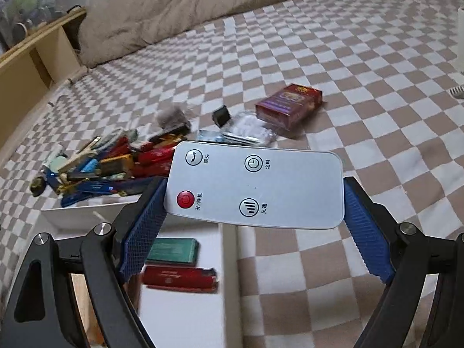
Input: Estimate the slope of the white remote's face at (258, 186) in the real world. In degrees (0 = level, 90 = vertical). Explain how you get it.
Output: Normal (right, down, forward): [-0.09, -0.23, -0.97]
Up: [-0.33, -0.60, -0.73]
Result: 29°
